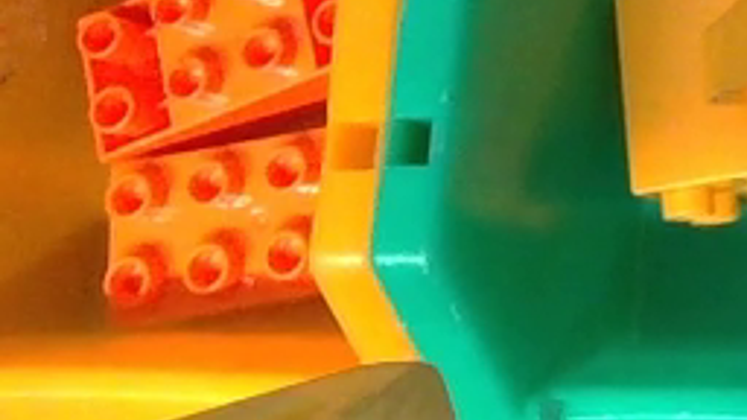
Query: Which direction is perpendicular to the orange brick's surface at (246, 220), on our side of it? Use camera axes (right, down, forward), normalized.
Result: [-0.54, -0.07, -0.84]
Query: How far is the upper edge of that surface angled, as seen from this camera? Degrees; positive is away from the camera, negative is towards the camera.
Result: 5
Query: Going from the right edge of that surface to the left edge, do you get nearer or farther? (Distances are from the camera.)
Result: farther
